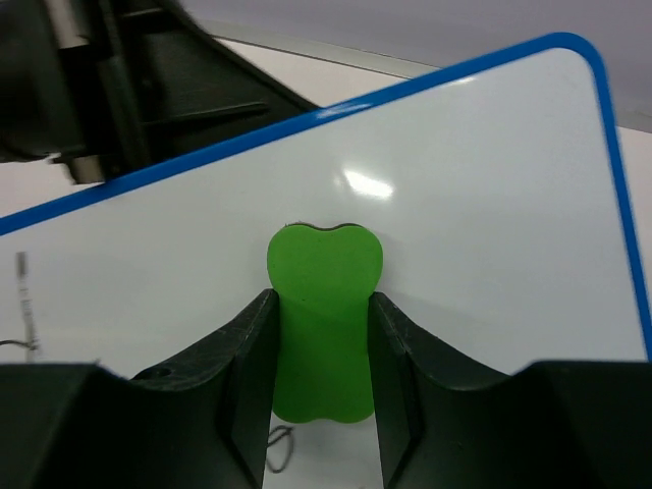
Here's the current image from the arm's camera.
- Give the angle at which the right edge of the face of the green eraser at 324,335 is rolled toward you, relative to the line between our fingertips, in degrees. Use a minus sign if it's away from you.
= 2
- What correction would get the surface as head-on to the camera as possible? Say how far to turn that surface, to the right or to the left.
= Turn it to the right by 2°
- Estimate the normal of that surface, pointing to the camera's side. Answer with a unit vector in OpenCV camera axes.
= [-0.02, 0.04, -1.00]
